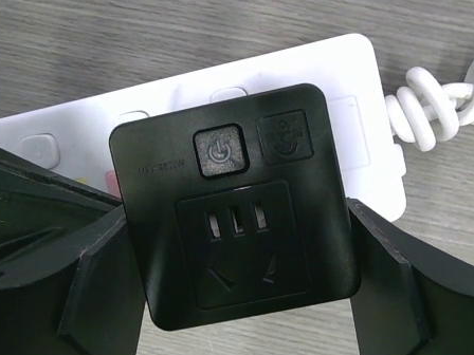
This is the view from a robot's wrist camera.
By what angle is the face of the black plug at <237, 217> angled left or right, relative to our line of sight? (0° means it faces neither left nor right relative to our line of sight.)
Left by 5 deg.
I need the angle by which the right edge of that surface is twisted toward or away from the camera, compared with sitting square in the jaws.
Toward the camera by 3 deg.
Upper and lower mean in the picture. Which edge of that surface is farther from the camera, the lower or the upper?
The lower edge.
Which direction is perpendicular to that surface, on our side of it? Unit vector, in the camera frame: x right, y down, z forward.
[-0.09, 0.09, -0.99]
